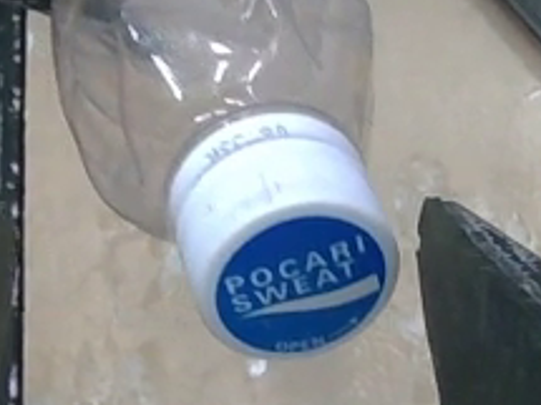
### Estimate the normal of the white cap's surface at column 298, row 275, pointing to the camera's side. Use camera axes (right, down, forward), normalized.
x=0.20, y=0.53, z=-0.82

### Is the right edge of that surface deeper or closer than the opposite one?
deeper

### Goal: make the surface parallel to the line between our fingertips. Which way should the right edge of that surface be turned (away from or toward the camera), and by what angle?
turn it toward the camera by 9°

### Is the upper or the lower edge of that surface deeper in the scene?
lower

